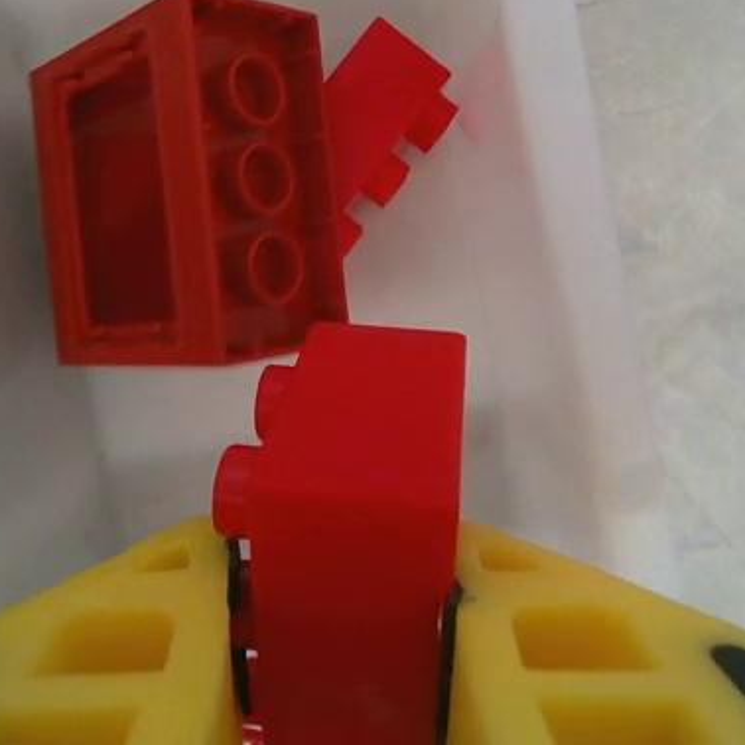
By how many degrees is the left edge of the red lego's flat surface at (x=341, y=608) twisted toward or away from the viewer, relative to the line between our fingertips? 6 degrees away from the viewer
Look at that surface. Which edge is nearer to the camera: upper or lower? The upper edge
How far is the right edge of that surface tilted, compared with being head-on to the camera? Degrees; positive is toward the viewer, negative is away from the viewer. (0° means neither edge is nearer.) 7
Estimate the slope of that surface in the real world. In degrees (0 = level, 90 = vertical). 17 degrees
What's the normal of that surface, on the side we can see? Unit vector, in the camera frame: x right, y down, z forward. [-0.06, 0.41, -0.91]
